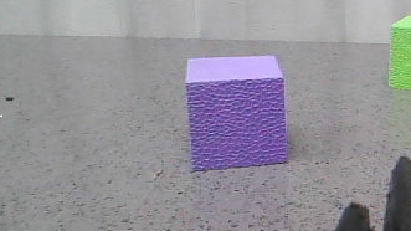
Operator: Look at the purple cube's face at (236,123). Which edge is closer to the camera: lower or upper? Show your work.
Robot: Normal (right, down, forward): (0.03, 0.33, -0.94)
Result: upper
